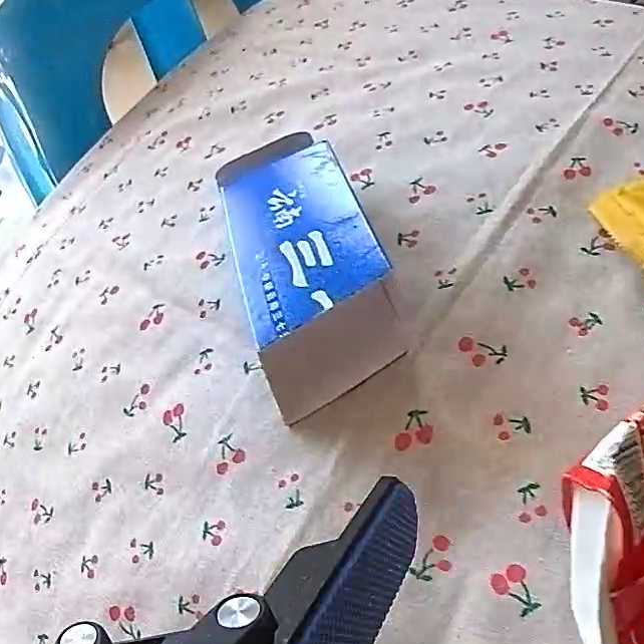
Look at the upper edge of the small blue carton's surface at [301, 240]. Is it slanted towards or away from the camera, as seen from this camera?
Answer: Away.
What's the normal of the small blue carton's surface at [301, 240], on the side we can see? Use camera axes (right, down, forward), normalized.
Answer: x=-0.33, y=-0.61, z=-0.72
